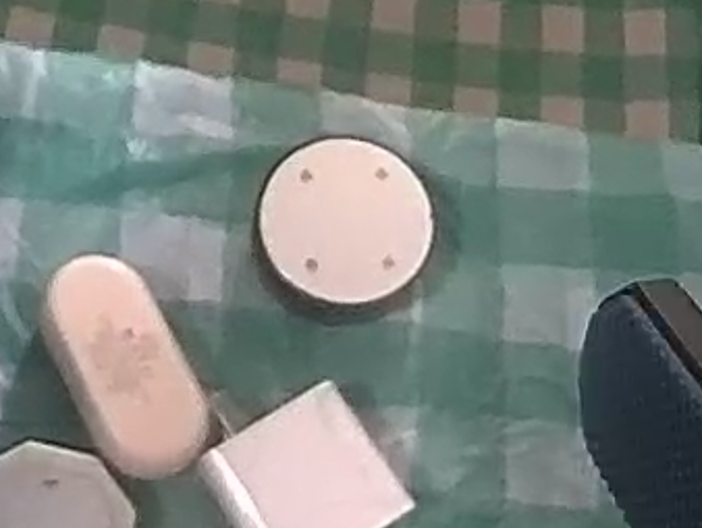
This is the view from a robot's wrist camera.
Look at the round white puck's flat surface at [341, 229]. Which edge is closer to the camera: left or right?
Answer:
left
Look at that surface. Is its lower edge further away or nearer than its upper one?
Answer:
nearer
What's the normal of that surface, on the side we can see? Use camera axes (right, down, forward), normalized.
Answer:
[0.18, -0.30, -0.94]
